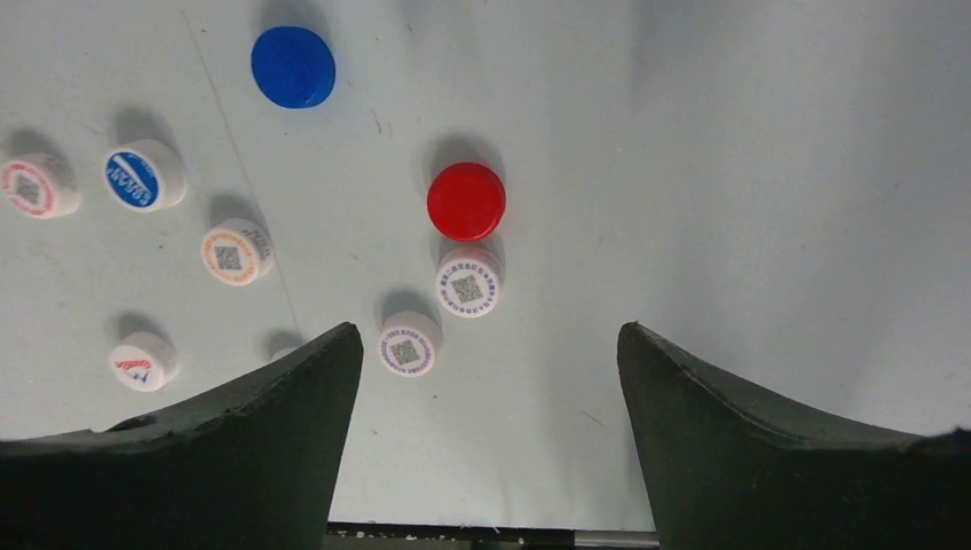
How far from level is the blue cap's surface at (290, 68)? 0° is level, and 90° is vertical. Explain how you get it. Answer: Normal (right, down, forward): x=0.00, y=0.32, z=-0.95
Up: x=-0.14, y=0.40, z=-0.91
Result: 10 degrees
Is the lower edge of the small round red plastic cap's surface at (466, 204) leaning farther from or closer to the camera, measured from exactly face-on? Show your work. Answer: Normal (right, down, forward): x=-0.11, y=0.29, z=-0.95
Result: Farther
